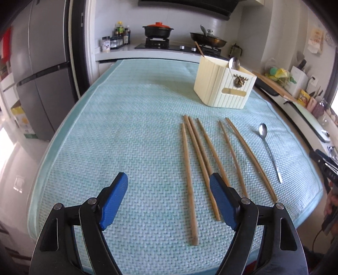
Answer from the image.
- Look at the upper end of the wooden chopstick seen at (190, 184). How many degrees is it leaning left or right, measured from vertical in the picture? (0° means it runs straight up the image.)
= 6 degrees left
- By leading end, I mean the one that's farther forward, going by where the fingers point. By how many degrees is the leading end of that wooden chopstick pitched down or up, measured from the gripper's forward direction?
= 31 degrees up
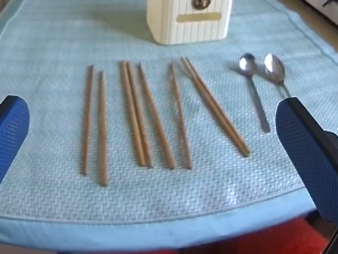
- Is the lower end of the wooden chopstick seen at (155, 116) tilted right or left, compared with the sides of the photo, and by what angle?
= 18 degrees right
